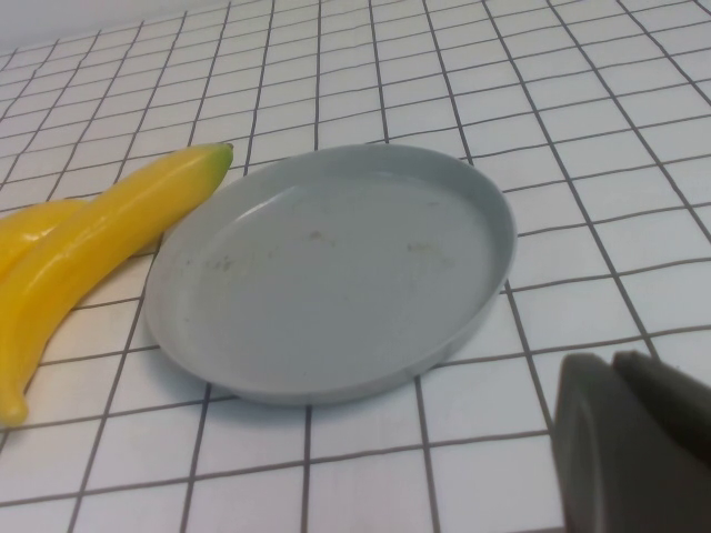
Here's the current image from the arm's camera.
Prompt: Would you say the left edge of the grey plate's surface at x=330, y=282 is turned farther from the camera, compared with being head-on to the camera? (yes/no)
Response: yes

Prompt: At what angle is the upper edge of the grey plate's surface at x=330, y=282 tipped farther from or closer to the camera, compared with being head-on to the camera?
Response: farther from the camera by 48°

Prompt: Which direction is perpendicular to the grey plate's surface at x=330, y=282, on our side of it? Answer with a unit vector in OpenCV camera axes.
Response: x=-0.19, y=-0.74, z=-0.64

